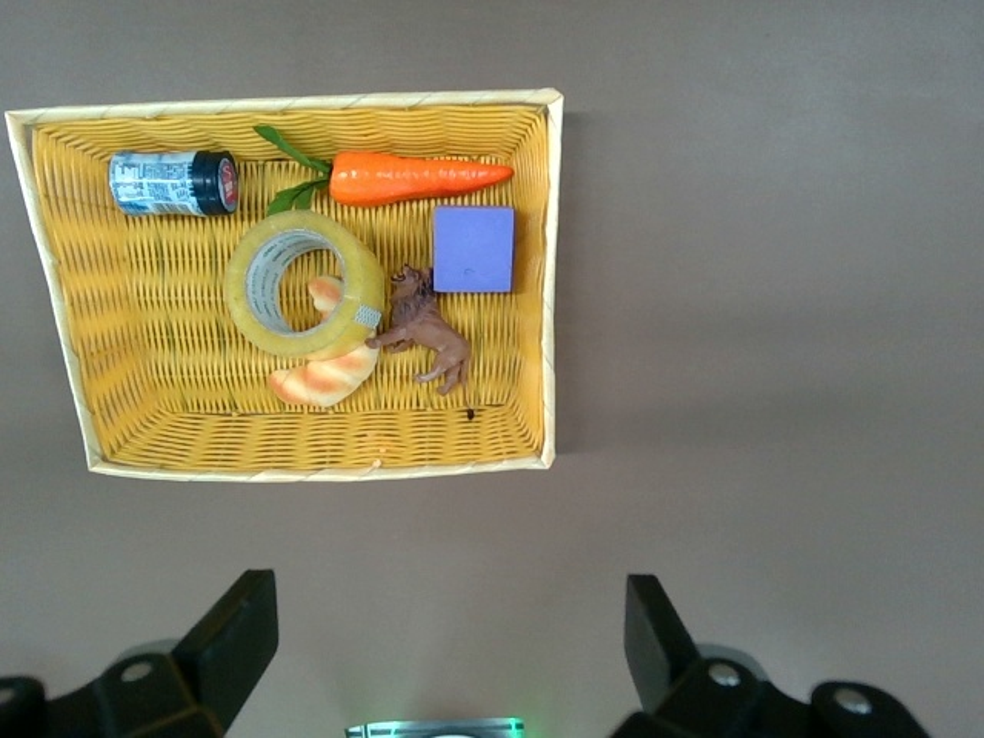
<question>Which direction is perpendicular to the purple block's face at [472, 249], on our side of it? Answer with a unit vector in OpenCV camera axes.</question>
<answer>(0.00, 0.26, -0.97)</answer>
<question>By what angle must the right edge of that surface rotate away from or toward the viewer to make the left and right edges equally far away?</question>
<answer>Turn it away from the viewer by 2 degrees</answer>
